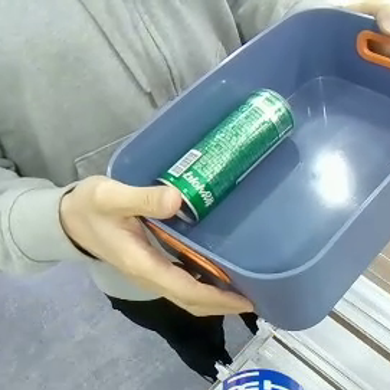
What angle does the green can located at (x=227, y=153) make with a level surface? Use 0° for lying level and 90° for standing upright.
2°
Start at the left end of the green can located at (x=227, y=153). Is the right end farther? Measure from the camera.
yes
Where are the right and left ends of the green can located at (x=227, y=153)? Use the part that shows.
(x=285, y=99) and (x=172, y=209)
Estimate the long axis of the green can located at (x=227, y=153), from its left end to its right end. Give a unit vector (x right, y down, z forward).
[0.66, -0.69, 0.28]
